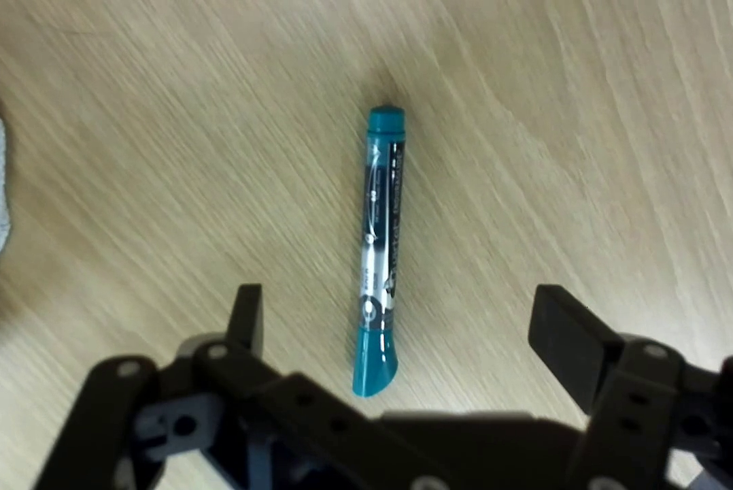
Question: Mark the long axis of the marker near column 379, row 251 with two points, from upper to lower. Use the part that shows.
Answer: column 386, row 105 and column 371, row 397

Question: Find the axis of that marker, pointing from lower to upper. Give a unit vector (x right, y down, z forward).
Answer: x=0.04, y=-0.90, z=-0.43

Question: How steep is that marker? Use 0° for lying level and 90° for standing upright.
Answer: 2°.

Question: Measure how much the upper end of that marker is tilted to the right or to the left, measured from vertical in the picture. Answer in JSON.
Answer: {"direction": "right", "degrees": 3}

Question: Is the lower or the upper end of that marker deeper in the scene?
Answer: Lower.

